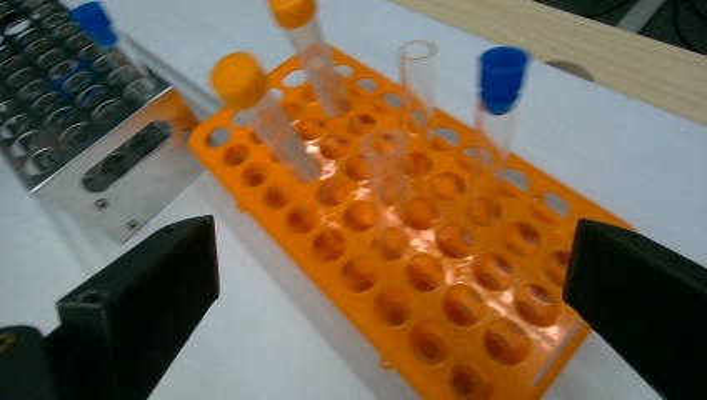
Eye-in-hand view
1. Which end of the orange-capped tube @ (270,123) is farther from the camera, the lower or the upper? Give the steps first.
Ends: lower (312,181); upper (222,58)
Axis, upper to lower (right, down, forward): (0.21, 0.39, 0.90)
Result: lower
